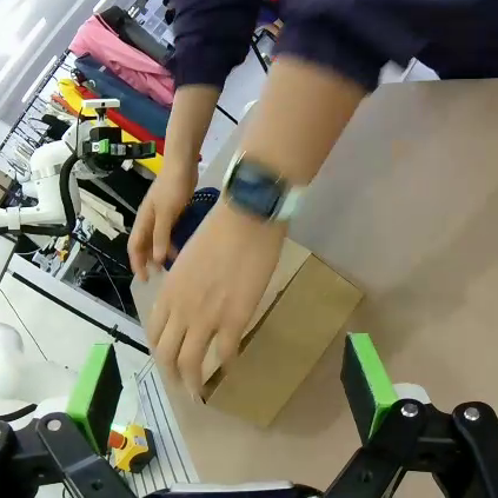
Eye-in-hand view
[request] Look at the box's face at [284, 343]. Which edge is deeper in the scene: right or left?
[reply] right
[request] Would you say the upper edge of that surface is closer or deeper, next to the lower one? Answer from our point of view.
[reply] closer
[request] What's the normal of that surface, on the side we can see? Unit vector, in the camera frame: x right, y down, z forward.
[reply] [0.37, 0.27, -0.89]
